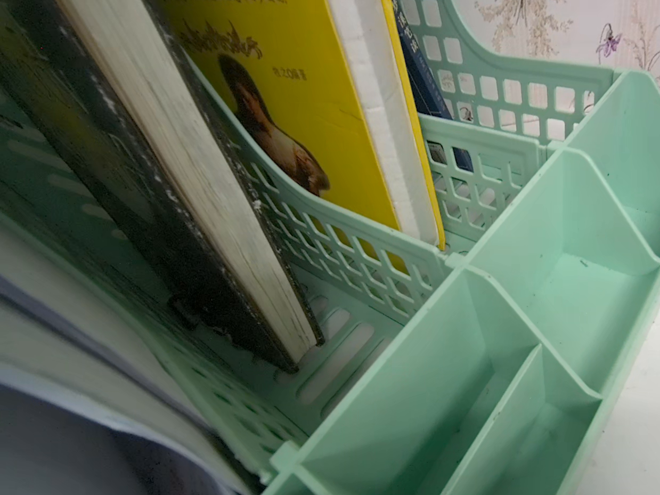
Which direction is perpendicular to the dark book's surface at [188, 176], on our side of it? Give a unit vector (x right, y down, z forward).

x=0.54, y=0.26, z=-0.80

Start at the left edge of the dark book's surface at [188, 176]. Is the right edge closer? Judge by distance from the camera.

no

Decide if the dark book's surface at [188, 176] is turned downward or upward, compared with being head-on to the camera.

down

